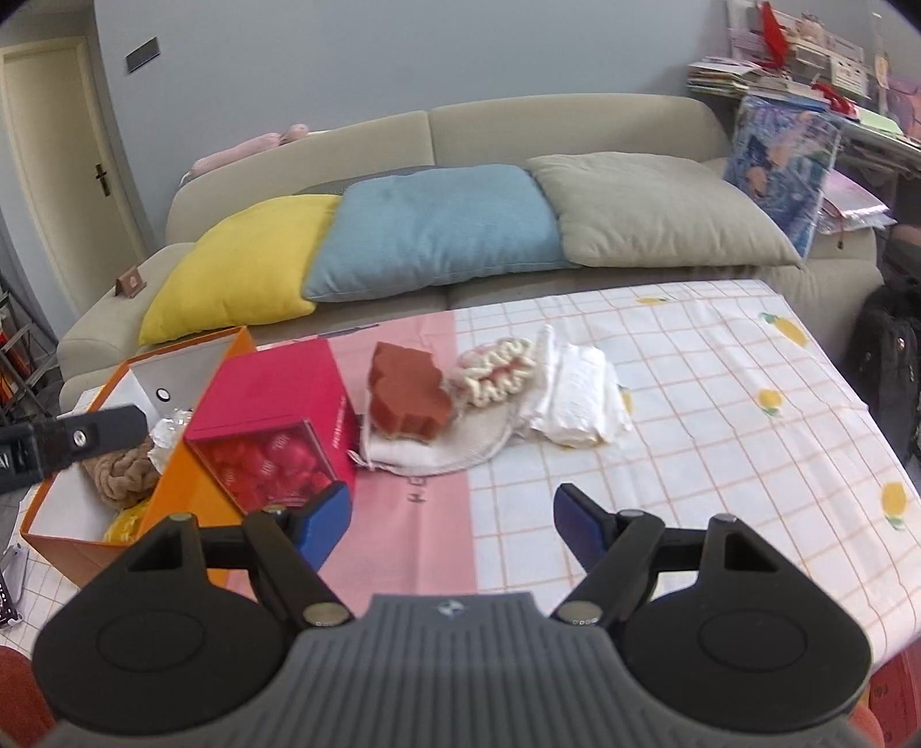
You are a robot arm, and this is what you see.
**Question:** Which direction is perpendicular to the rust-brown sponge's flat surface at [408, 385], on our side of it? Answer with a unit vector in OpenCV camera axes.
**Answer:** x=0.37, y=-0.78, z=-0.51

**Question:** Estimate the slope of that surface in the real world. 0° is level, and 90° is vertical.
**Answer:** 31 deg

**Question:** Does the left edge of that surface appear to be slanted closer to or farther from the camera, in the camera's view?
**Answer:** closer

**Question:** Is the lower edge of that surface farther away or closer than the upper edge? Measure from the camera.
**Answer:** closer

